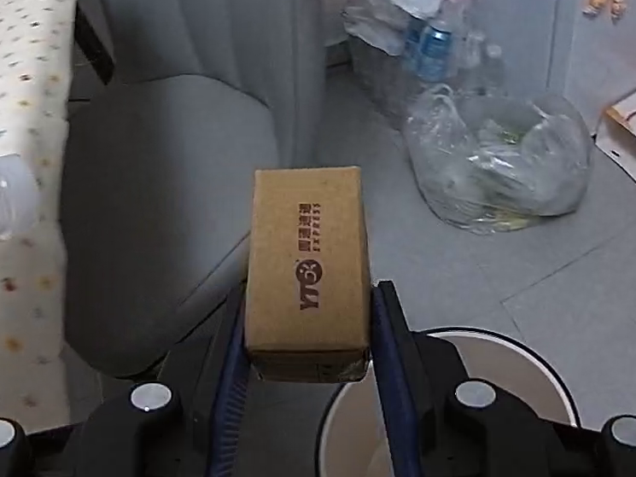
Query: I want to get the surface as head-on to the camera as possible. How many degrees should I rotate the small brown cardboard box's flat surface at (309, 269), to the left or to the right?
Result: Turn it to the right by 4 degrees
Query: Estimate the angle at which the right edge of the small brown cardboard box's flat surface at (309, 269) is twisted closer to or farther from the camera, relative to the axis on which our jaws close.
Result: Closer to the camera by 4 degrees
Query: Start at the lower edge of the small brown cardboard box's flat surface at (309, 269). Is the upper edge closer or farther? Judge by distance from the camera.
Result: Farther
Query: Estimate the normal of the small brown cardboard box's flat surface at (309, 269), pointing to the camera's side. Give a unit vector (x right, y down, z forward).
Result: [-0.06, -0.45, -0.89]
